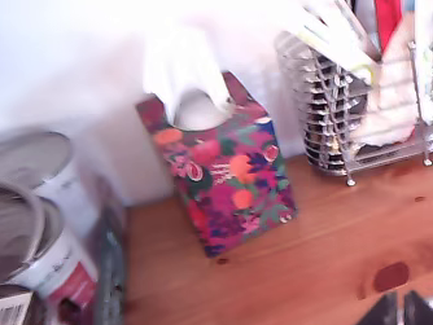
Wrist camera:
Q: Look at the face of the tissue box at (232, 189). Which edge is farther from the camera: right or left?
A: Right.
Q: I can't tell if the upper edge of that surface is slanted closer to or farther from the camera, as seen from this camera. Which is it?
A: Closer.
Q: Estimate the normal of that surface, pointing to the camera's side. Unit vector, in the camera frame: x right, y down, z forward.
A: (0.33, 0.47, -0.82)
